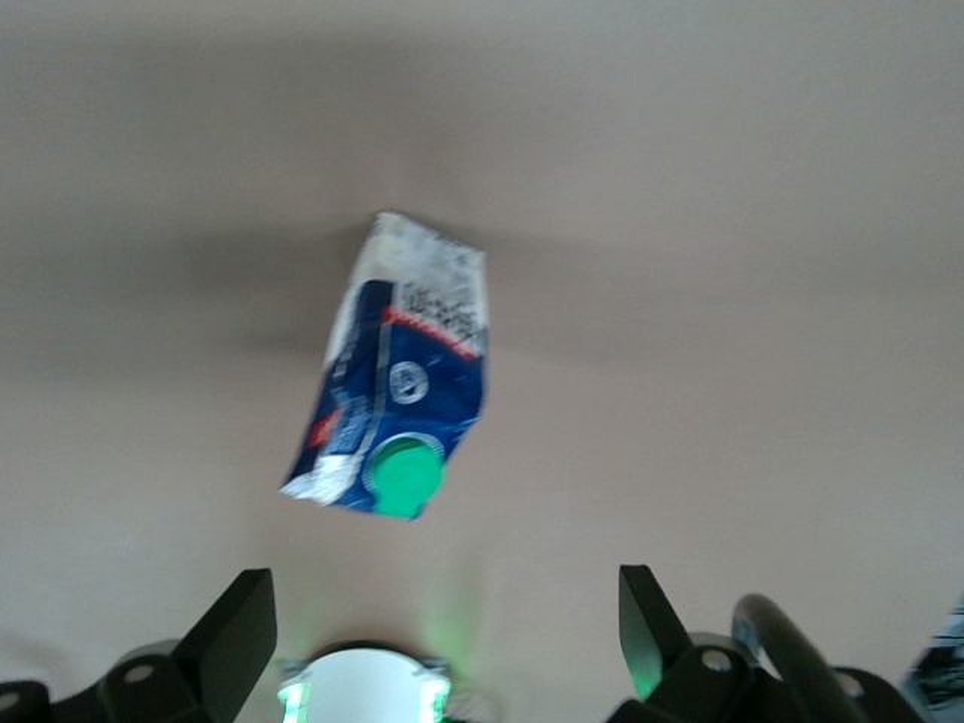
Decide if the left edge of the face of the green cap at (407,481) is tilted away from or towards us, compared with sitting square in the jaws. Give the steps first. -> Normal (right, down, forward): x=0.24, y=0.41, z=-0.88
Line between the fingertips: x=1.00, y=-0.01, z=0.00
Result: Towards us.
